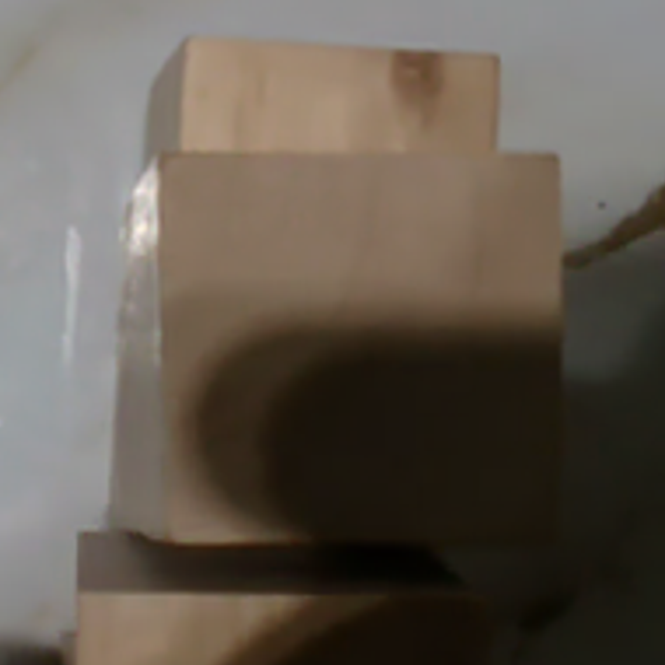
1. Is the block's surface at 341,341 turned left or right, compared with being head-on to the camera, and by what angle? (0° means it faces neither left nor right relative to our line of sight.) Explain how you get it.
Normal (right, down, forward): x=0.27, y=0.01, z=-0.96
Result: 16 deg right
